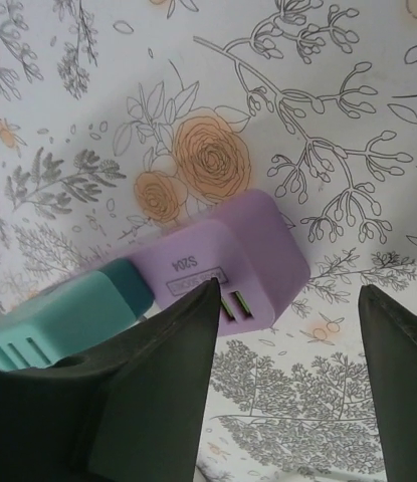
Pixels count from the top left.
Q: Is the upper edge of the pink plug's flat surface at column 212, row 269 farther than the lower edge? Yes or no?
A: No
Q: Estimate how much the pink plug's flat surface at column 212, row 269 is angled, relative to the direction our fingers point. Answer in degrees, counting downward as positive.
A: -22
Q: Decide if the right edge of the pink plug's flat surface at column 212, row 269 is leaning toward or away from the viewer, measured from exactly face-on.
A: Toward the viewer
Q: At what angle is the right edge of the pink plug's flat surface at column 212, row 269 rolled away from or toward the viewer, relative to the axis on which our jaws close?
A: 23 degrees toward the viewer
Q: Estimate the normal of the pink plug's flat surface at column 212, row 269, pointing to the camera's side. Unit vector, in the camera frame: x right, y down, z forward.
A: (-0.56, 0.44, -0.71)
